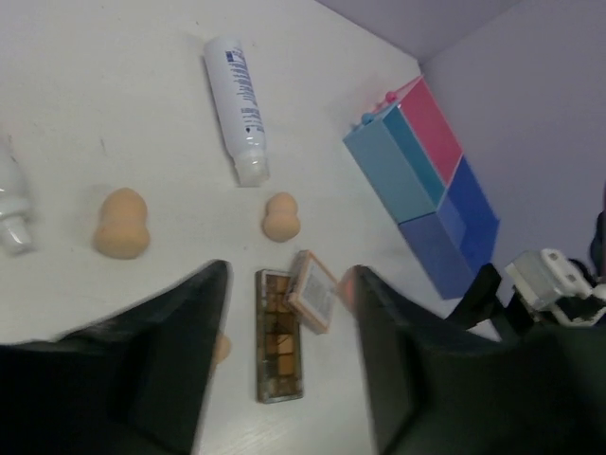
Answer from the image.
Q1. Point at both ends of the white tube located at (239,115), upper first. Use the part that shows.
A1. (220,36) and (256,186)

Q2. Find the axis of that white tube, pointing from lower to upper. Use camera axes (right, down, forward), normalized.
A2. (-0.24, -0.97, 0.08)

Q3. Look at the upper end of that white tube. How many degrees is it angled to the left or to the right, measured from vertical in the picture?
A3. Left by 14°

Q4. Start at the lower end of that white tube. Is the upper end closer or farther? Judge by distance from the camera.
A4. Farther

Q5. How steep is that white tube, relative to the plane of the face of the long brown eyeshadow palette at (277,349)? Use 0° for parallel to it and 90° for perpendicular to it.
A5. 1°

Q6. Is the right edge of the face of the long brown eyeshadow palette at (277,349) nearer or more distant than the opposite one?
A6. More distant

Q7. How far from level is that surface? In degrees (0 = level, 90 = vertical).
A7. 1°

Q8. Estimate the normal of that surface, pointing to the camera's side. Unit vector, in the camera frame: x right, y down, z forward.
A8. (0.68, -0.25, -0.69)

